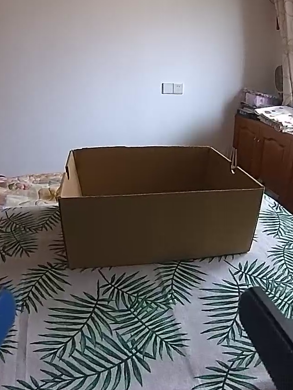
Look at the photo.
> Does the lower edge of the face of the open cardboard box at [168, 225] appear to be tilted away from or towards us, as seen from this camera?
away
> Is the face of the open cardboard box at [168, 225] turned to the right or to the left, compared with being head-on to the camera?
right
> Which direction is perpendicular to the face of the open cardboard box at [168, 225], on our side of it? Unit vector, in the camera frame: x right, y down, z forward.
(0.18, 0.46, -0.87)
